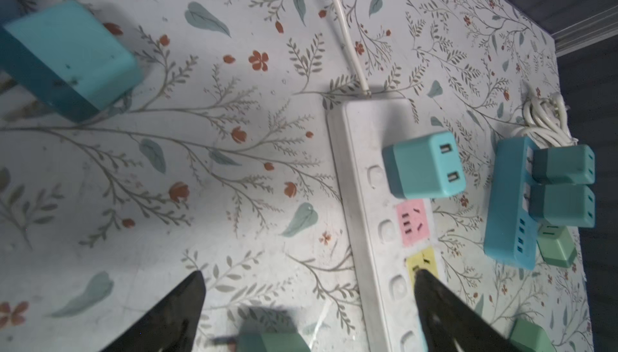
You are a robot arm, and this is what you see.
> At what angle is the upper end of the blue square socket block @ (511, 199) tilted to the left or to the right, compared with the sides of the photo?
2° right.
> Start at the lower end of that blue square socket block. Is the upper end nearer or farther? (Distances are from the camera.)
Farther.
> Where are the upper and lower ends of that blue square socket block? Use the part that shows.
(513, 137) and (509, 265)
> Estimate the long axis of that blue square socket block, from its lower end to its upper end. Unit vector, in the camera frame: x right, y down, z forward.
[0.31, -0.92, 0.23]
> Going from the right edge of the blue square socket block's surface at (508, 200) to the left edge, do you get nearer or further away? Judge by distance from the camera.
Further away.
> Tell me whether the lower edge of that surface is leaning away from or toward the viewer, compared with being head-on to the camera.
Toward.
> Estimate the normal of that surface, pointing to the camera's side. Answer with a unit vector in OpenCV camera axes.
[-0.81, -0.44, -0.38]
